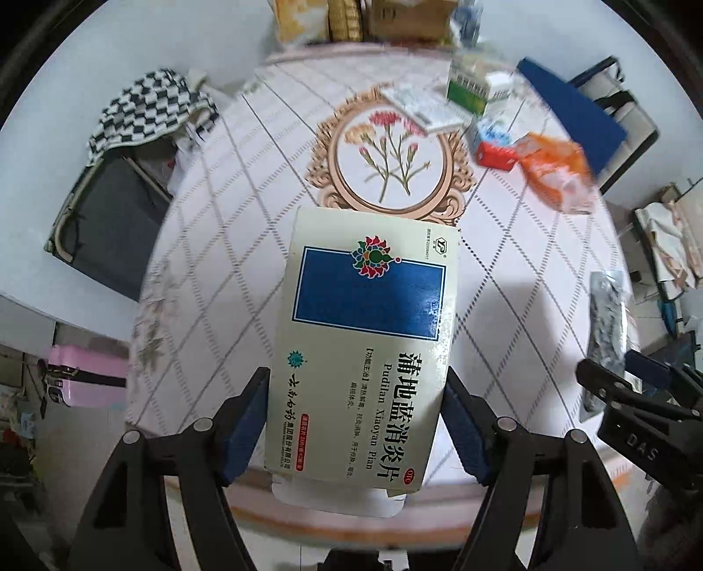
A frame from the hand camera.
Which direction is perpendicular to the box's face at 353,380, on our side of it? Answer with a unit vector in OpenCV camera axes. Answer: [0.01, -0.15, -0.99]
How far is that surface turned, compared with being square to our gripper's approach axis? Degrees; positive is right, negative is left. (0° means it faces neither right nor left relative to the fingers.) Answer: -1
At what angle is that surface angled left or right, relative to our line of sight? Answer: 1 degree right.
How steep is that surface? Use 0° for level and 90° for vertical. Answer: 13 degrees.
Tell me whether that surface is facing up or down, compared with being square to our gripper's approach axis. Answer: Up.
